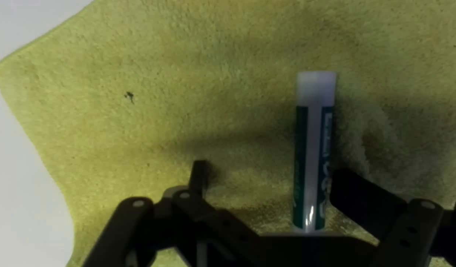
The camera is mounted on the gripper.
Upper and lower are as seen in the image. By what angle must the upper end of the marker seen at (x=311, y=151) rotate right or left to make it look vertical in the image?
turn it 3° left

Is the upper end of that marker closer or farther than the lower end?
closer

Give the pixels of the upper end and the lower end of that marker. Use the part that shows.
(x=315, y=71) and (x=308, y=233)

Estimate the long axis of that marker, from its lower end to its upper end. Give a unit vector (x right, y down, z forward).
(0.00, -0.99, -0.13)

